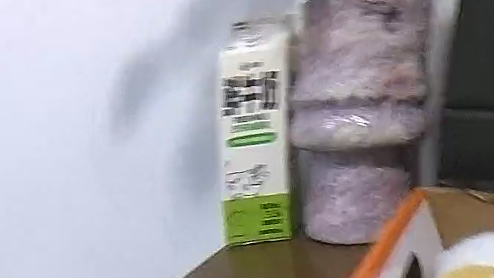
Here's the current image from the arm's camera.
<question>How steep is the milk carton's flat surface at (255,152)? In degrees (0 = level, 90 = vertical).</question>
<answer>89 degrees</answer>
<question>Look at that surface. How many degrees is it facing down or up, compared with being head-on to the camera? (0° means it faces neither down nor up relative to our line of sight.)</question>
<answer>Down by 7 degrees</answer>
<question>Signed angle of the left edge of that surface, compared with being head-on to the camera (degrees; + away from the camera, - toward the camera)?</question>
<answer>16</answer>
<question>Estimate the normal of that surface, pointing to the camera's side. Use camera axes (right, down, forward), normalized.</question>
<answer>(-0.29, 0.10, -0.95)</answer>
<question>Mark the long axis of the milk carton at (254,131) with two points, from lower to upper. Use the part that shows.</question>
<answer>(261,242) and (256,21)</answer>
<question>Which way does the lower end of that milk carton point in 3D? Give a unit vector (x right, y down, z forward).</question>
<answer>(0.10, 0.99, 0.07)</answer>
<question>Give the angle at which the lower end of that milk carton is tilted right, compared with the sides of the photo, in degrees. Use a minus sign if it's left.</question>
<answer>1</answer>
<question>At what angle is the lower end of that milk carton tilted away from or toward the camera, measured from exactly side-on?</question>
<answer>Away from the camera by 3 degrees</answer>
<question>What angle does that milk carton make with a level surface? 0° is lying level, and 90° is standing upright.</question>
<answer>88 degrees</answer>
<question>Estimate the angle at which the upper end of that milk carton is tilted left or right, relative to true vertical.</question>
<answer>0 degrees</answer>
